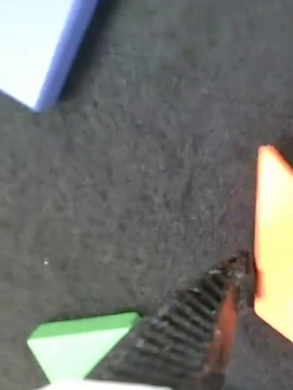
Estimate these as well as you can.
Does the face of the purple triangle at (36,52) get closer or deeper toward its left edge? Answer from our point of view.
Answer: Deeper.
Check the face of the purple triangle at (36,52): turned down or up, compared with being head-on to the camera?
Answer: Down.
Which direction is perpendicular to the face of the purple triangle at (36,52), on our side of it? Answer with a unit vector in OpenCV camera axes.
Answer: (-0.30, 0.42, -0.86)
